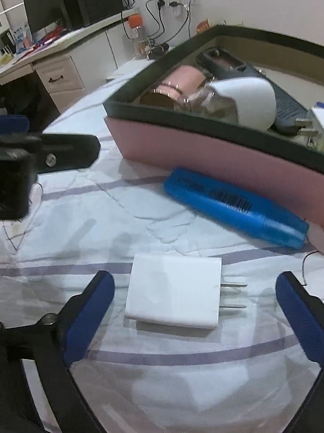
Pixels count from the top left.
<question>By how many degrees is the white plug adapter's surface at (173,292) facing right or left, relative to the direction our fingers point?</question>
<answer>Left by 7°.</answer>
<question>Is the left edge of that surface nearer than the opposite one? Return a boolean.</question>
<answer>False</answer>
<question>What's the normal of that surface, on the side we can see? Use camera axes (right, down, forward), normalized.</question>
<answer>(-0.21, -0.44, -0.87)</answer>
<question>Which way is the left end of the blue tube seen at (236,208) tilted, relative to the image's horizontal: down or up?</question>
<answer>Up.</answer>
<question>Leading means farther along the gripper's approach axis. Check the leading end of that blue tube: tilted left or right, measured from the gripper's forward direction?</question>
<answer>Left.</answer>
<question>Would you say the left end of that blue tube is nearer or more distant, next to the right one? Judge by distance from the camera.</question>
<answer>More distant.</answer>
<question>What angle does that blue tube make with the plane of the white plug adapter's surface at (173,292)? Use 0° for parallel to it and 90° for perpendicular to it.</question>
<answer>3°.</answer>
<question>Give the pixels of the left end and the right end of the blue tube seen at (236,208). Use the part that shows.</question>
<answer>(165,177) and (306,240)</answer>
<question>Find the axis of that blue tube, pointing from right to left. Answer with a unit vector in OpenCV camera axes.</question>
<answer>(-0.79, -0.41, 0.45)</answer>
